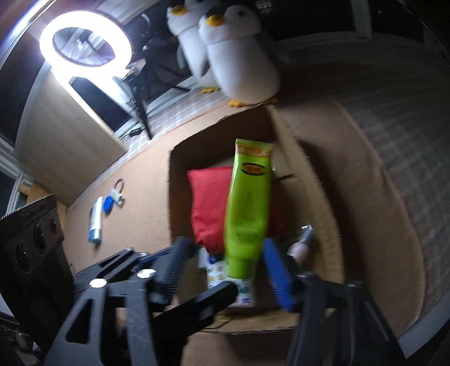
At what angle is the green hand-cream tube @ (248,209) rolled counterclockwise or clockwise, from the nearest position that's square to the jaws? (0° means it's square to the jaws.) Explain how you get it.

Ends: upper (253,140); lower (240,278)
Axis, lower to upper (right, down, forward): x=0.12, y=-0.96, z=0.27
Fingers: x=0.00, y=-0.19, z=0.98
Result: clockwise by 7°

